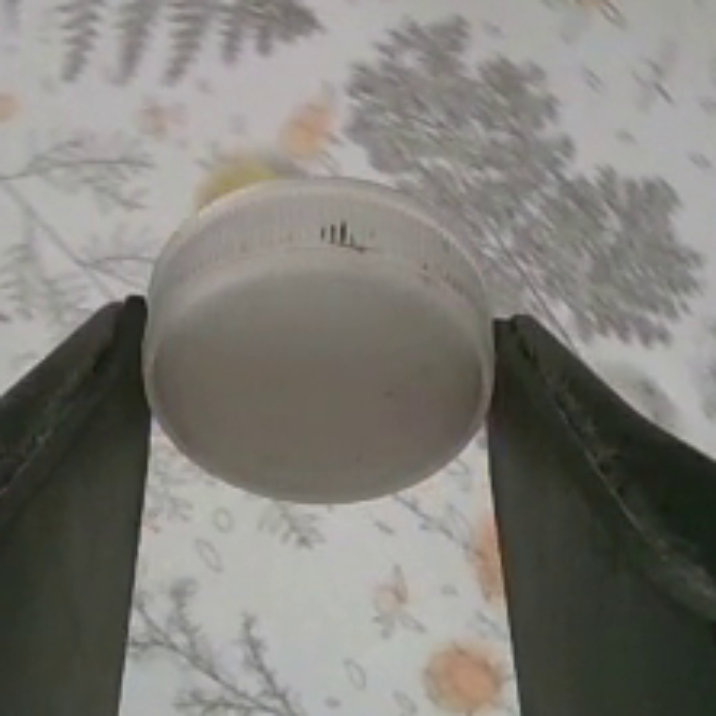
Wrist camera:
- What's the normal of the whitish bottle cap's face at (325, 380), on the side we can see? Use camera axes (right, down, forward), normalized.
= (0.01, 0.64, -0.77)
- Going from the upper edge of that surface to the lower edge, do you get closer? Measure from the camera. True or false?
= false
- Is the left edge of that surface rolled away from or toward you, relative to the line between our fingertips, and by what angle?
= 0 degrees
